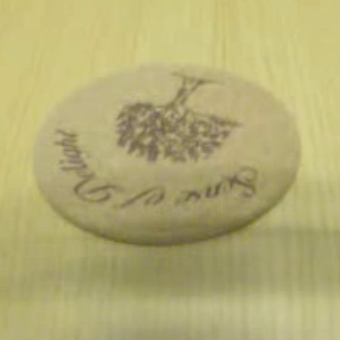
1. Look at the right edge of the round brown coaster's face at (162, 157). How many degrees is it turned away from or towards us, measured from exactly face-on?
2 deg towards us.
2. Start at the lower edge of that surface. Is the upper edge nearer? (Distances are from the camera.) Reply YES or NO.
NO
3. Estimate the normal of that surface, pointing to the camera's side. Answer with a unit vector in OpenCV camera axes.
x=-0.02, y=-0.64, z=-0.77
